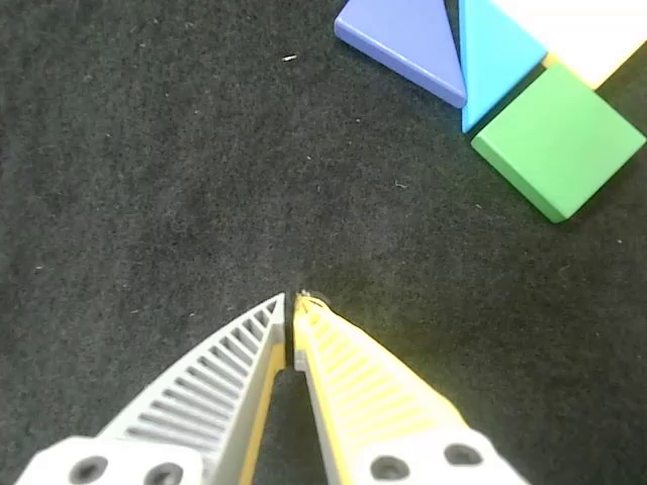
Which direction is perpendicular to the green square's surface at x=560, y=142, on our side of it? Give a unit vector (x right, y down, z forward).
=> [0.00, -0.09, -1.00]
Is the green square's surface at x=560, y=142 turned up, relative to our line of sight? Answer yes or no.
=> yes
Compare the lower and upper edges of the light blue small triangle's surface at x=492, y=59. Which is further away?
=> upper
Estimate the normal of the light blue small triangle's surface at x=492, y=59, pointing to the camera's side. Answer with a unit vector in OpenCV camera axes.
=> [-0.02, -0.10, -0.99]
